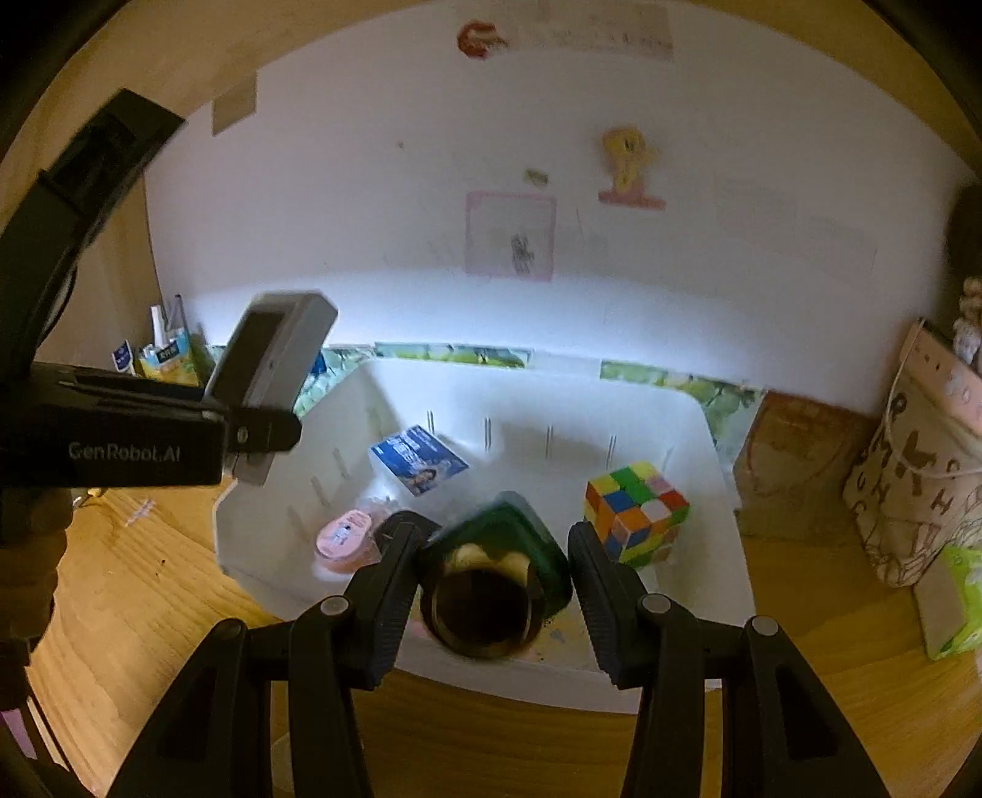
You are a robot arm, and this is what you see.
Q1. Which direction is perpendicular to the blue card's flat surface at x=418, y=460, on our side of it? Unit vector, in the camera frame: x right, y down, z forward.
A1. (-0.02, -0.84, -0.53)

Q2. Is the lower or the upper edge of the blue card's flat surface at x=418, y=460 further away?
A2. upper

